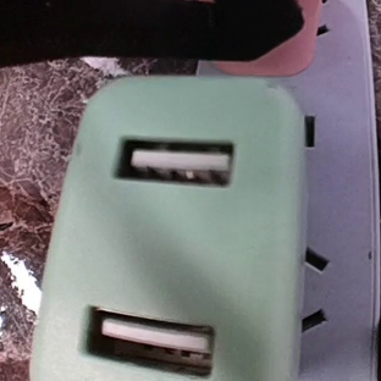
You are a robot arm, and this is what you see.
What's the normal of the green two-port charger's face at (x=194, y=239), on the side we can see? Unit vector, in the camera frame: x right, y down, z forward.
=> (-0.25, -0.30, -0.92)
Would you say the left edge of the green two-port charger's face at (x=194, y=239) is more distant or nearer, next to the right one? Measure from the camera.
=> more distant
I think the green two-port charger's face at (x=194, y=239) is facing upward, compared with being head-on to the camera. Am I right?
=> yep
